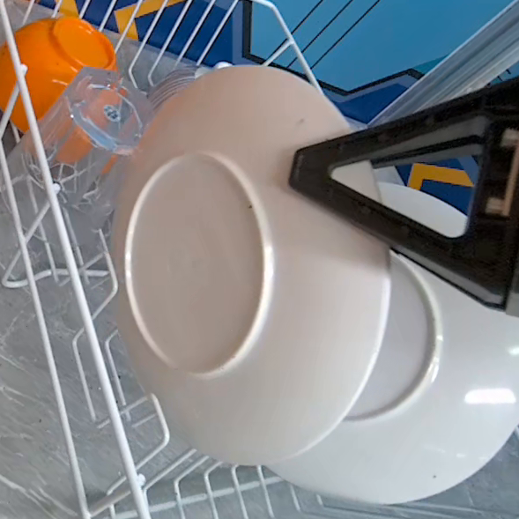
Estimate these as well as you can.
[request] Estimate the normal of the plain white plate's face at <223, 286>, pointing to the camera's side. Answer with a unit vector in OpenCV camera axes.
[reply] x=-0.56, y=0.06, z=-0.83
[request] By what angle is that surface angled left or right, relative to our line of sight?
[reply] left by 37°
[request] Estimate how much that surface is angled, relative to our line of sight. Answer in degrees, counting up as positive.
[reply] -6
